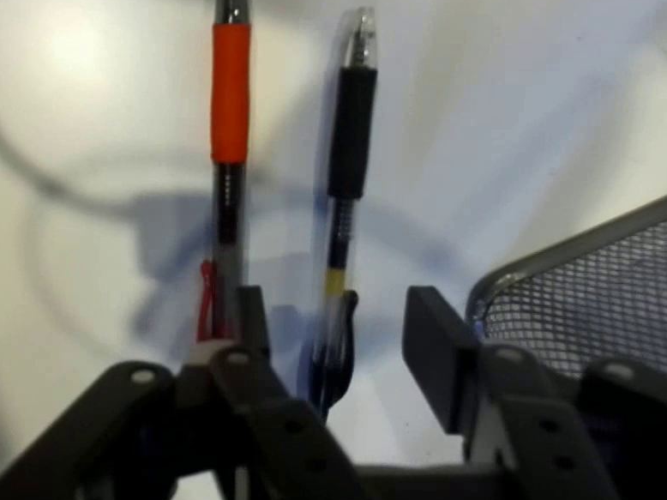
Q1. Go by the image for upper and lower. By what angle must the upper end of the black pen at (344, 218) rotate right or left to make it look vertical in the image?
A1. turn it 5 degrees left

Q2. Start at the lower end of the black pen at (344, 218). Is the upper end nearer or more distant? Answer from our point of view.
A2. nearer

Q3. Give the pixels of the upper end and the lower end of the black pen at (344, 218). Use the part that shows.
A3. (362, 8) and (327, 418)

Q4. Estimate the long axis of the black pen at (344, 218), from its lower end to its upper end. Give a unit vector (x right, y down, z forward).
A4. [0.07, -0.92, -0.39]

